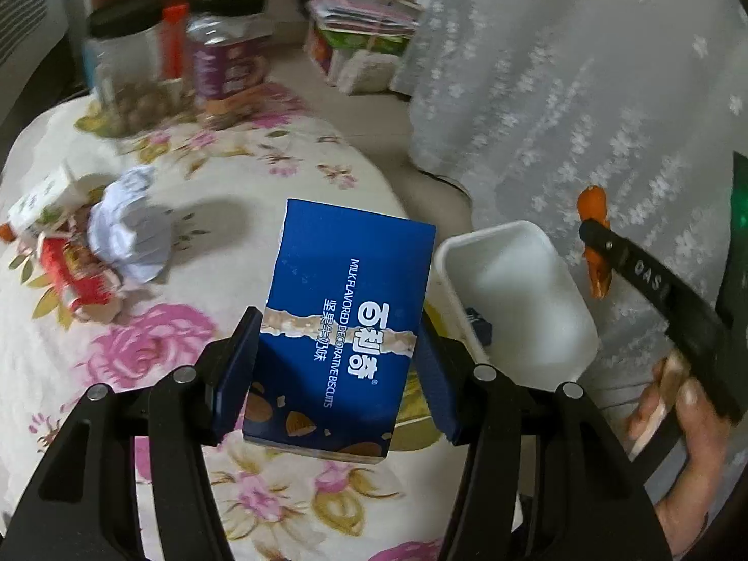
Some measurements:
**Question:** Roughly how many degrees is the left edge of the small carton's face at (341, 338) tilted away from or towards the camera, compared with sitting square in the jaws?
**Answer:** 1° away

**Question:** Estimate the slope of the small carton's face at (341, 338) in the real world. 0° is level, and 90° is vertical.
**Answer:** 23°

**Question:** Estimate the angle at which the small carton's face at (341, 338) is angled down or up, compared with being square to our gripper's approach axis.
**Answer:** 30° up

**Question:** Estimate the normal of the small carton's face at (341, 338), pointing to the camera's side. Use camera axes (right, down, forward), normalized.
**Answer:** (0.12, -0.12, -0.99)

